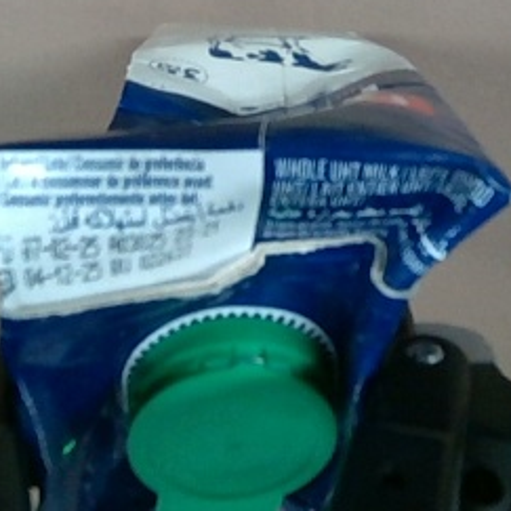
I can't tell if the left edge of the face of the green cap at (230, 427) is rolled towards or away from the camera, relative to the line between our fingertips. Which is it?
towards the camera
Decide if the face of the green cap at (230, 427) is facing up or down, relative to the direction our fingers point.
down
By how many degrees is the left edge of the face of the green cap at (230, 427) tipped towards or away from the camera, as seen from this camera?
7 degrees towards the camera
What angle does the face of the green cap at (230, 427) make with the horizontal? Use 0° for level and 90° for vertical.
17 degrees
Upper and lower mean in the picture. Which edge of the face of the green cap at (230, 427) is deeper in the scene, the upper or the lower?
the lower edge
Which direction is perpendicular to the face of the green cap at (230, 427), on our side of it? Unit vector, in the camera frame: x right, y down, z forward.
x=0.10, y=0.59, z=-0.80
